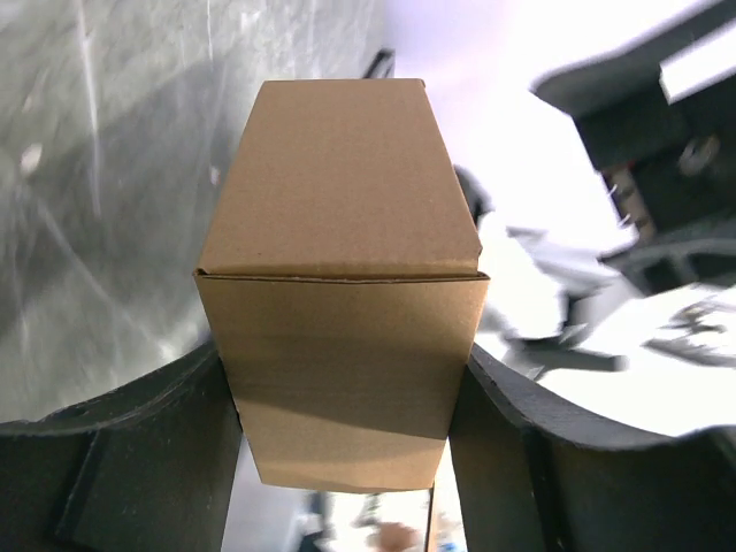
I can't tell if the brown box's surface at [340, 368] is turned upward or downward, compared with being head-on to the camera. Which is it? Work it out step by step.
Normal (right, down, forward): [0.02, 0.67, -0.74]
Result: downward
